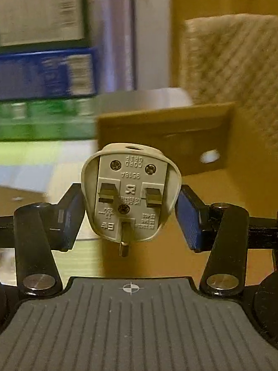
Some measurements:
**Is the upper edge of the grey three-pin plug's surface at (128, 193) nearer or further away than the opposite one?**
Nearer

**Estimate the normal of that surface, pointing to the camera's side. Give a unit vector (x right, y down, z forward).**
[0.01, 0.20, -0.98]

